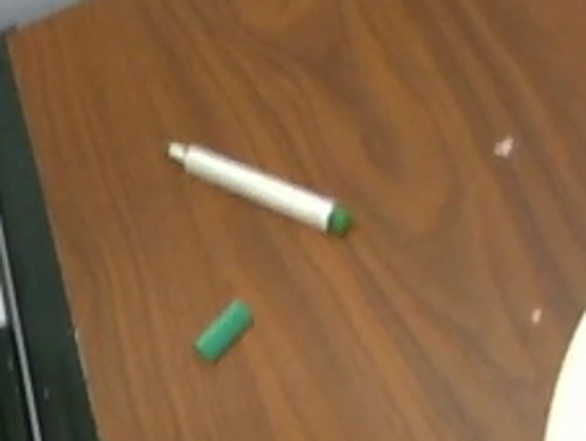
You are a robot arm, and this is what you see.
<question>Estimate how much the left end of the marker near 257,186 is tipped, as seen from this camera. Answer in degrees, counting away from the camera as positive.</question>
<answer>30</answer>
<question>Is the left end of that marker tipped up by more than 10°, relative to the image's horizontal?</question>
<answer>Yes</answer>
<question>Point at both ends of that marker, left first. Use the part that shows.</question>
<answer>168,149 and 350,225</answer>
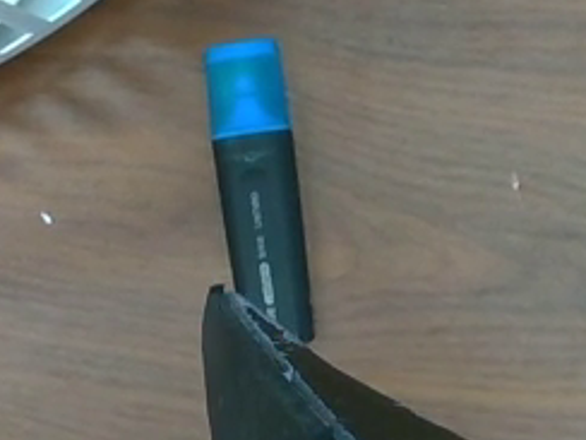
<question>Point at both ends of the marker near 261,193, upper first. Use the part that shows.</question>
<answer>237,42 and 283,345</answer>
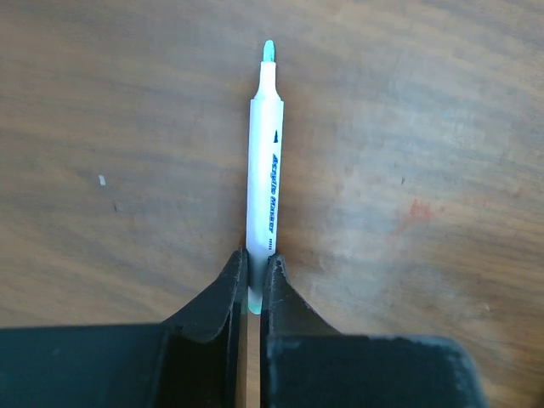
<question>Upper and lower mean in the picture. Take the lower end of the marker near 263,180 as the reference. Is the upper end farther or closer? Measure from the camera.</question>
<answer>Closer</answer>
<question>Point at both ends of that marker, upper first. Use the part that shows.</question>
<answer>271,40 and 255,314</answer>
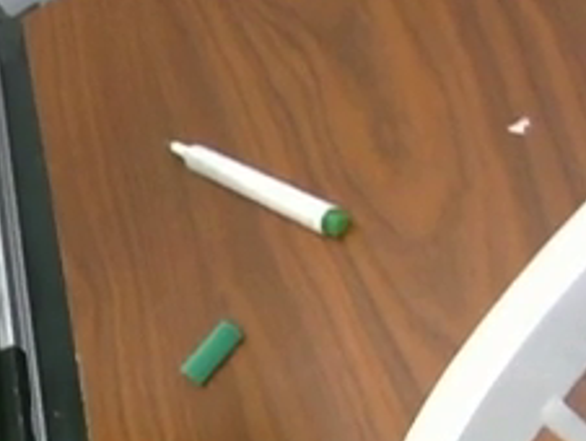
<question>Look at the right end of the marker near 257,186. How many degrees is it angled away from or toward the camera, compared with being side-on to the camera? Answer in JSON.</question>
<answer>{"direction": "toward", "degrees": 37}</answer>
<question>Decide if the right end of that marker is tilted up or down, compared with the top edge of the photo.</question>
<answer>Down</answer>
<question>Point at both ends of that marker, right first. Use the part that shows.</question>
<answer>348,229 and 169,144</answer>
